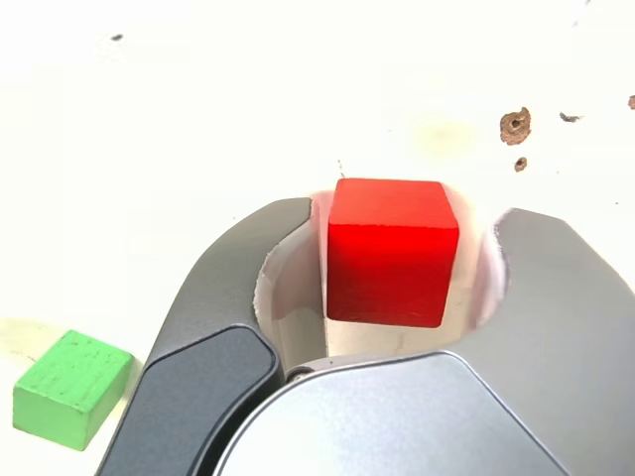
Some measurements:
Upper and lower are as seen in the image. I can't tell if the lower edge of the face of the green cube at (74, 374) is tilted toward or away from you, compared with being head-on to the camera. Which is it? toward
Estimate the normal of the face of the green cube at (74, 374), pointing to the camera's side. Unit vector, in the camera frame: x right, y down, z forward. [0.40, -0.77, -0.49]
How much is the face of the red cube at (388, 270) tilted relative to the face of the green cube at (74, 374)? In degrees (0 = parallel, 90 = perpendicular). 81 degrees
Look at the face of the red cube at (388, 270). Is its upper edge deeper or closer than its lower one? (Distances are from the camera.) closer
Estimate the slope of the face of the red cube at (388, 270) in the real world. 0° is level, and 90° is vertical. 9 degrees
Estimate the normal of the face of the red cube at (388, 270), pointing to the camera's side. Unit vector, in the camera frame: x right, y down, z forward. [0.00, 0.39, -0.92]
